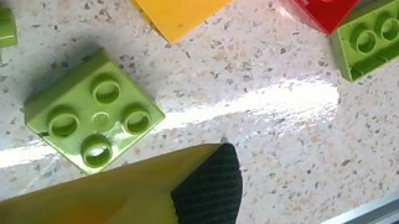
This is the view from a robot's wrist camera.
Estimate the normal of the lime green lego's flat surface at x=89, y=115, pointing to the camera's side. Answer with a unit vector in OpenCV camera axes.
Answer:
(0.31, 0.30, -0.90)
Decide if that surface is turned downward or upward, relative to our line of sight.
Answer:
downward
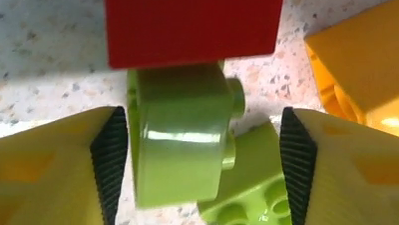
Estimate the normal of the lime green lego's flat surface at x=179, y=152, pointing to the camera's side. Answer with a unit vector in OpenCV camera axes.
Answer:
(0.20, 0.68, -0.70)
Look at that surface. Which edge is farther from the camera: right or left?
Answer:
the right edge
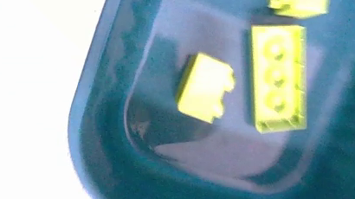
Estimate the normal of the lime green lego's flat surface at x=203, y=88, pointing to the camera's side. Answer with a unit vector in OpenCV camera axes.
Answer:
(0.06, 0.10, -0.99)
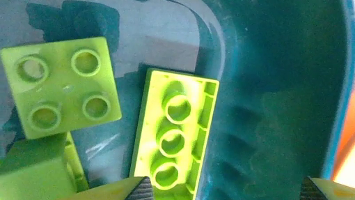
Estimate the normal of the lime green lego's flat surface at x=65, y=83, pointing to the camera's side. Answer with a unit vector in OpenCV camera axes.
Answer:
(0.27, 0.20, -0.94)
